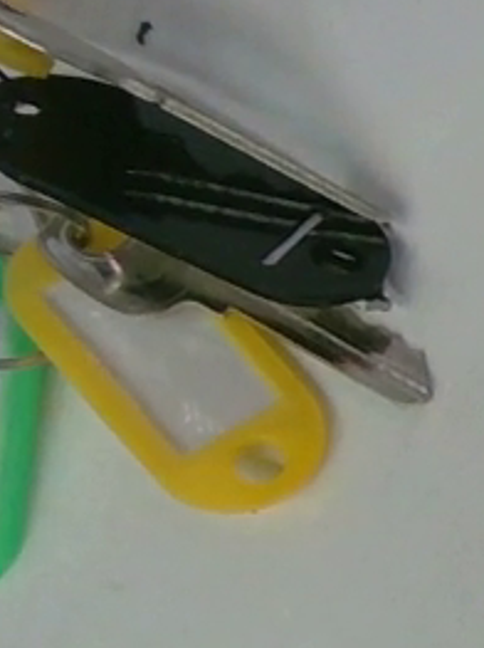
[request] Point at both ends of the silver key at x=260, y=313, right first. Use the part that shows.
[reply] x=440, y=372 and x=40, y=242
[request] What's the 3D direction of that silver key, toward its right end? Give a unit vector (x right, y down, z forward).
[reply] (0.89, 0.28, -0.37)
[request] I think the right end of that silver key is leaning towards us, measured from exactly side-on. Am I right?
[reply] yes
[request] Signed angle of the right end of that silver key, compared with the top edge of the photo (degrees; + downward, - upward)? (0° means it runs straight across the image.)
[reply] 18
